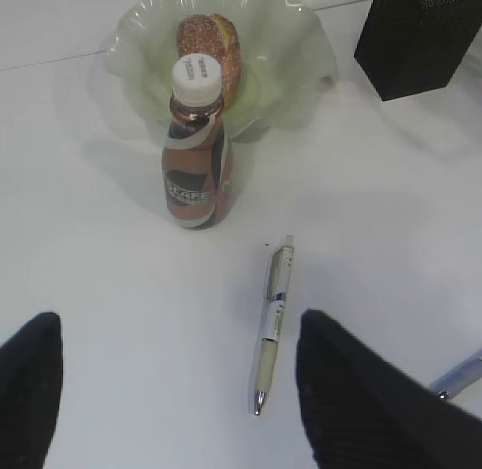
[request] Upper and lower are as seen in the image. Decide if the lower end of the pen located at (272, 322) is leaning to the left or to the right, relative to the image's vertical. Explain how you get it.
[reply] Ends: lower (258, 416); upper (285, 235)
Result: Left.
